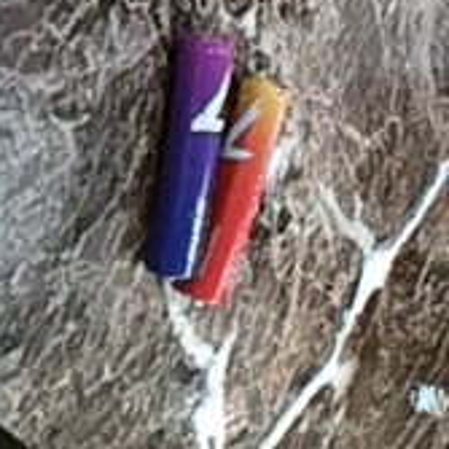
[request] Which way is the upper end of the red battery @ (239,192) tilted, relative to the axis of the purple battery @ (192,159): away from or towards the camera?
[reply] away from the camera
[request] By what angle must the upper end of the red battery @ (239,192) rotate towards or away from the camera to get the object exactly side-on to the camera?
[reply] turn it 2 degrees towards the camera
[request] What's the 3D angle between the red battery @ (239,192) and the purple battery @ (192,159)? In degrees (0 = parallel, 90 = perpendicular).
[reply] 10 degrees
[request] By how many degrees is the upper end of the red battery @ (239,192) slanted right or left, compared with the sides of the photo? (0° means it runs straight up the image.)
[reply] 13 degrees right
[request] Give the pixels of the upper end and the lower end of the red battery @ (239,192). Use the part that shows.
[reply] (261,78) and (210,304)
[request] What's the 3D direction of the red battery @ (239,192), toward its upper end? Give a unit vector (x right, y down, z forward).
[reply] (0.23, -0.97, 0.01)
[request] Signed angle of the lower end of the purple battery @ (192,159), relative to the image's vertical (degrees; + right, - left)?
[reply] -8
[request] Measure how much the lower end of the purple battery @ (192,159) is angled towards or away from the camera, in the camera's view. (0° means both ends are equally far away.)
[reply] 6 degrees away from the camera
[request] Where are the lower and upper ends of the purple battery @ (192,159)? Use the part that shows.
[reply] (172,281) and (206,36)
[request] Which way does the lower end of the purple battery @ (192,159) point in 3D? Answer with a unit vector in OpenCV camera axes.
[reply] (-0.15, 0.98, 0.16)
